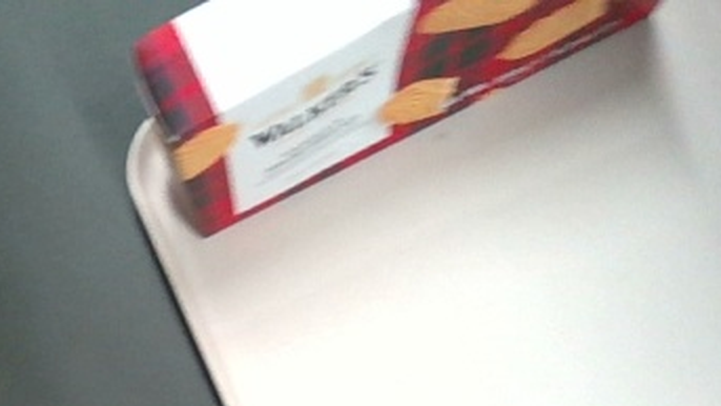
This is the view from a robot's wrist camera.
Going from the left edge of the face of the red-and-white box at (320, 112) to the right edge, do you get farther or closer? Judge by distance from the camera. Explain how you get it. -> Normal (right, down, forward): [0.49, 0.81, -0.32]
Result: farther
